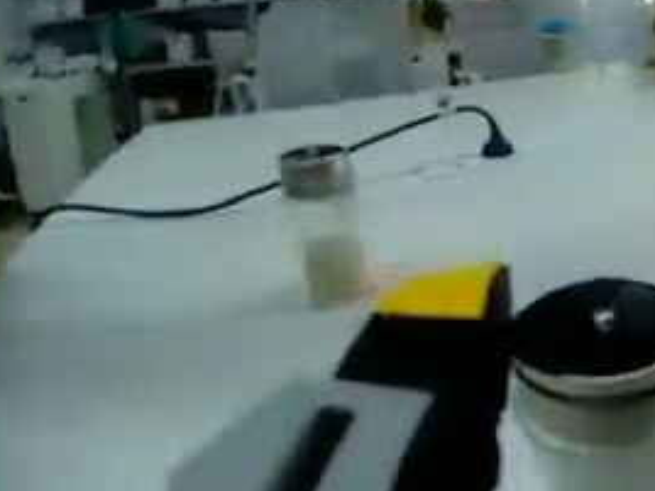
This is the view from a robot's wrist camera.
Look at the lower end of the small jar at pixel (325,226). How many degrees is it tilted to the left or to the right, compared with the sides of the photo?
To the right by 11°
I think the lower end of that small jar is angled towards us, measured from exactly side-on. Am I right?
No
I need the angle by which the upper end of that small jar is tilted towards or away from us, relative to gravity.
Away from us by 1°
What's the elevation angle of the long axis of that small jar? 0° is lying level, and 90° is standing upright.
87°
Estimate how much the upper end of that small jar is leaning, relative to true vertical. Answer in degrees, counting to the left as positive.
-2
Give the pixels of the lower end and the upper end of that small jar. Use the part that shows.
(343,305) and (312,146)
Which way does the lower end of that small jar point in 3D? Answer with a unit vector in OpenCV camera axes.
[0.16, 0.91, 0.38]
